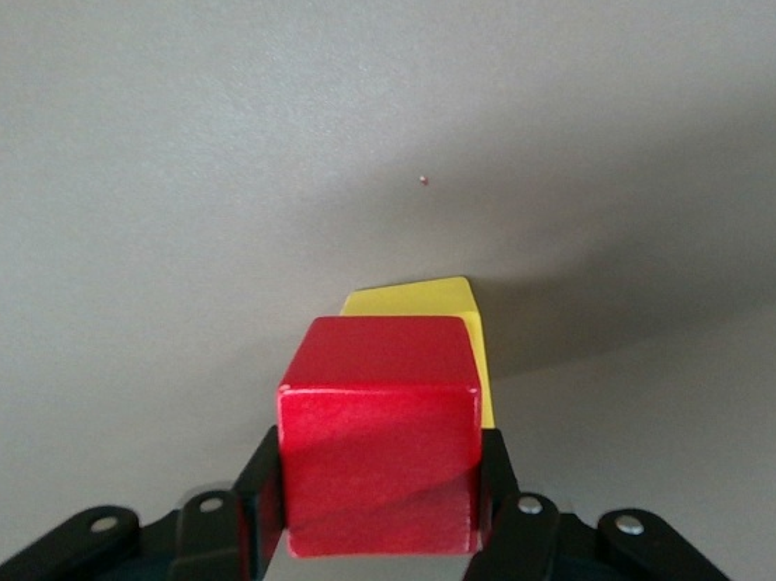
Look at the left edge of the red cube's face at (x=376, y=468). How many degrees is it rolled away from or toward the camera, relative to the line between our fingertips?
0 degrees
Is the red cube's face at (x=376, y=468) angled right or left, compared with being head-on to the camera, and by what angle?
5 degrees left
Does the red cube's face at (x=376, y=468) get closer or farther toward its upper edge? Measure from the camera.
Closer
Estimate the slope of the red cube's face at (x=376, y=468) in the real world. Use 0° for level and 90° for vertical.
2 degrees
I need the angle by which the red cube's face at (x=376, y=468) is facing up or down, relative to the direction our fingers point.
6 degrees down
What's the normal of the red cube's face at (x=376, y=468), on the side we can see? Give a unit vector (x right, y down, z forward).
[-0.06, 0.26, -0.96]
